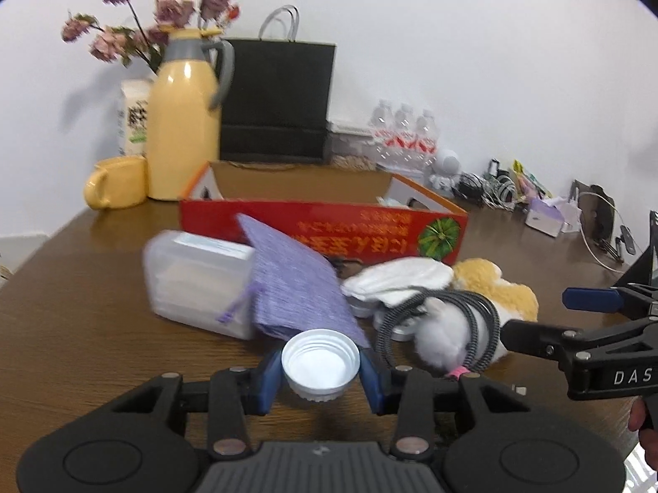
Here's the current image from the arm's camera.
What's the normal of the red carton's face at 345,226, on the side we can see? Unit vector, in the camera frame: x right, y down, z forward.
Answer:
(0.24, 0.45, -0.86)
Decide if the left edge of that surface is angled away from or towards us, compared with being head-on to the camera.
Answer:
towards
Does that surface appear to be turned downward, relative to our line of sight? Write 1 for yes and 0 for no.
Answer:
1
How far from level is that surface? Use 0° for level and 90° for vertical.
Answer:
88°
